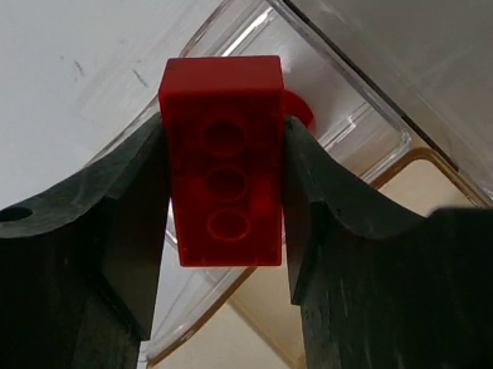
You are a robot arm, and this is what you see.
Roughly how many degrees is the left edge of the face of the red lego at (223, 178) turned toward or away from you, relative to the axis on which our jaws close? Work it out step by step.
Normal (right, down, forward): (-0.03, 0.62, -0.78)
Line between the fingertips: (1.00, 0.00, -0.01)
Result: away from me by 1 degree
